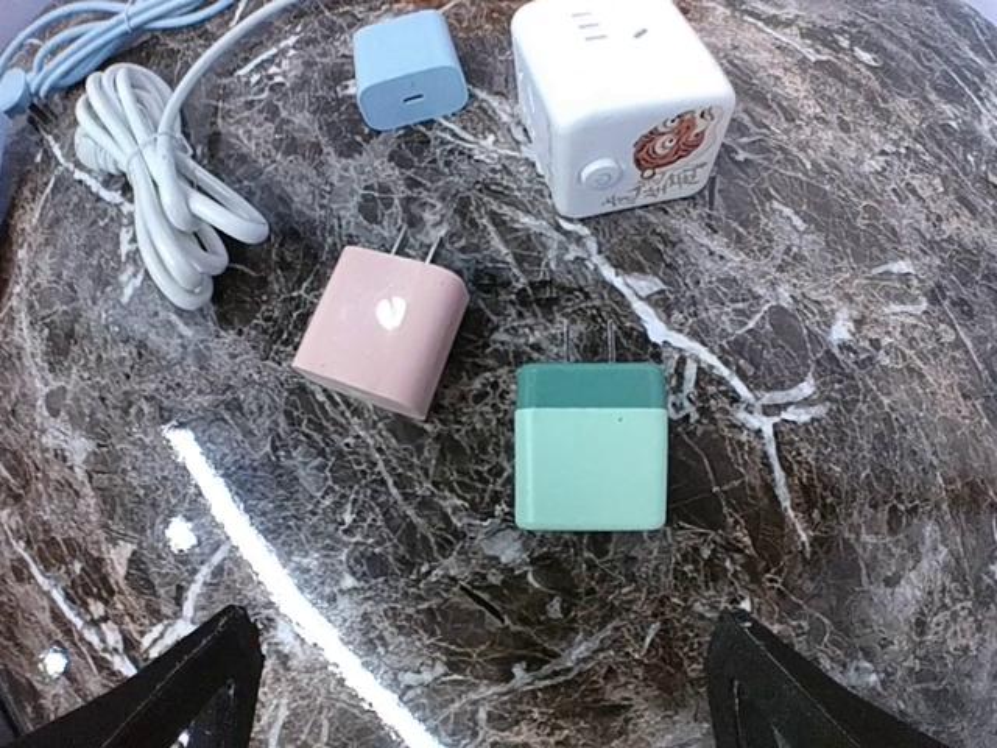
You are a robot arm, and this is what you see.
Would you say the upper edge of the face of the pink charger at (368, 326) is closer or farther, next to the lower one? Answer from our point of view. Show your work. Normal (right, down, forward): (-0.10, -0.28, -0.95)
Result: Farther
